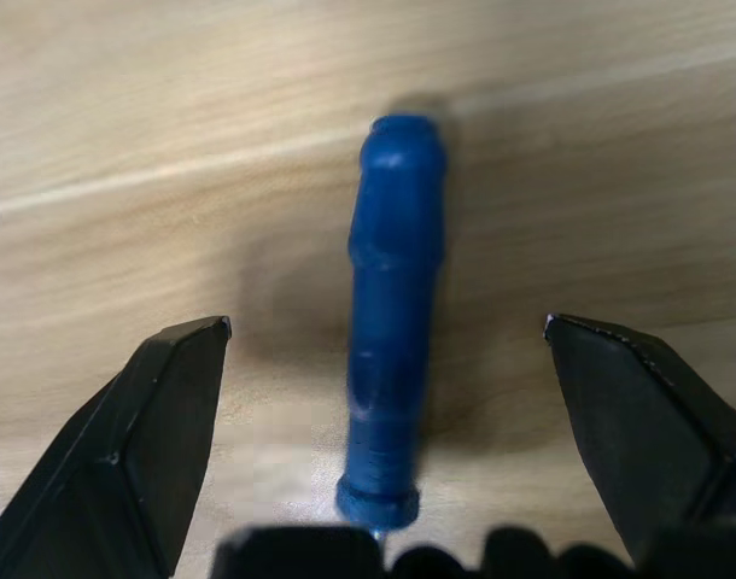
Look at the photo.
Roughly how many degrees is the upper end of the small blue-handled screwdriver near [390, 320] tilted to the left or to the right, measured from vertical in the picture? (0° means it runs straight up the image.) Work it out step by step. Ends: upper [406, 114]; lower [373, 534]
Result: 5° right
